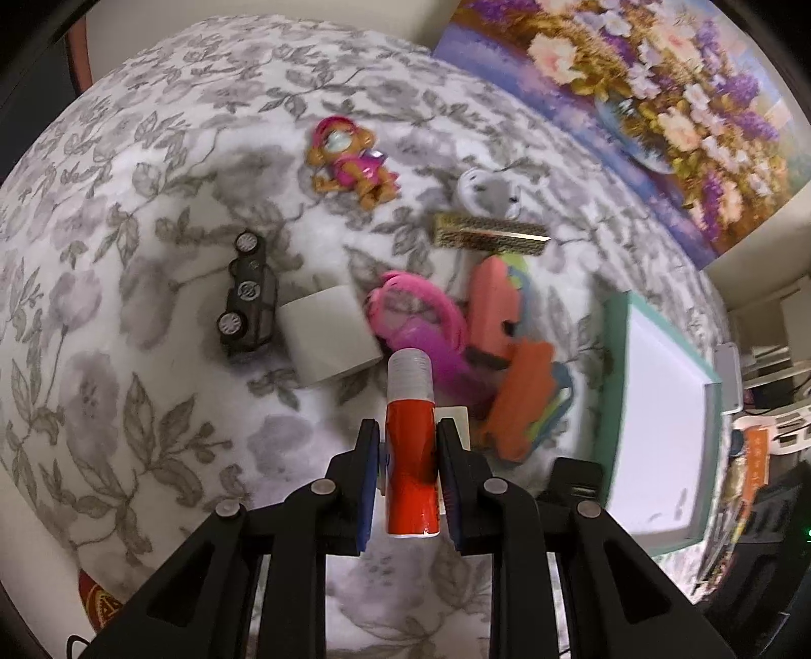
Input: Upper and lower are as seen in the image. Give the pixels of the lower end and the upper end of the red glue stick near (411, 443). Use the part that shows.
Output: (412, 537) and (408, 348)
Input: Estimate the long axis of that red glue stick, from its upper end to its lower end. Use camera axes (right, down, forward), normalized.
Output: x=0.02, y=0.86, z=-0.52
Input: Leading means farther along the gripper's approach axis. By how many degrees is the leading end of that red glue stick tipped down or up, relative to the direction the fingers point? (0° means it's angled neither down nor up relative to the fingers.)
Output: Up by 47°.
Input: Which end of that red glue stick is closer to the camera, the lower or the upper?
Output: Lower.
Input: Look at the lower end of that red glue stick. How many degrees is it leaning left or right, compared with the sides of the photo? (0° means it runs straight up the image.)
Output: Right by 1°.
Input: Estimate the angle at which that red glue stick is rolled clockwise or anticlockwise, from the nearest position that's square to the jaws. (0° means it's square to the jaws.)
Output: Anticlockwise by 1°.
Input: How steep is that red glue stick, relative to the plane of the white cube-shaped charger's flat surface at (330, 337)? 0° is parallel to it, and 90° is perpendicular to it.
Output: 13°.
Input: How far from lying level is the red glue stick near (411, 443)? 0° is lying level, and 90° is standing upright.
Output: 13°.
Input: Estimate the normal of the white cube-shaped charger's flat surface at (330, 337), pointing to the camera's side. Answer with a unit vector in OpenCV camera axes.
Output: x=0.26, y=-0.29, z=-0.92
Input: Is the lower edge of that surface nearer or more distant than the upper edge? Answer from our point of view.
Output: Nearer.
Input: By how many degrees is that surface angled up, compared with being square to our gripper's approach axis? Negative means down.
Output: 30
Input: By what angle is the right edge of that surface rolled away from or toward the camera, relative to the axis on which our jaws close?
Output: Away by 14°.
